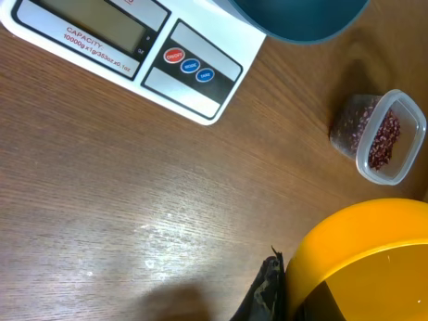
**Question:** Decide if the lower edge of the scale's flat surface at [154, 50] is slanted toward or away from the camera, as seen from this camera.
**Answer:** away

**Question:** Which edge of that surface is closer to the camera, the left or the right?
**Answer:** left

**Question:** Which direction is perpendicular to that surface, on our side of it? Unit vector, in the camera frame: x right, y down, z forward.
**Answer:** (0.44, 0.45, -0.78)

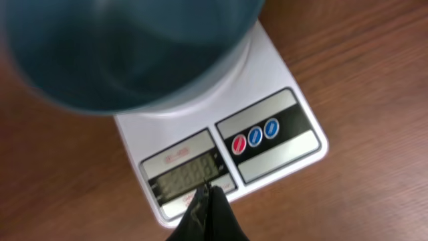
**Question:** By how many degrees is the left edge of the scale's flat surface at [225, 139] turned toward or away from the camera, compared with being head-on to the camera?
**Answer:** 5 degrees away

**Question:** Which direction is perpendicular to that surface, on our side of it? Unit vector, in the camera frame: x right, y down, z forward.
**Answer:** (-0.14, -0.07, -0.99)

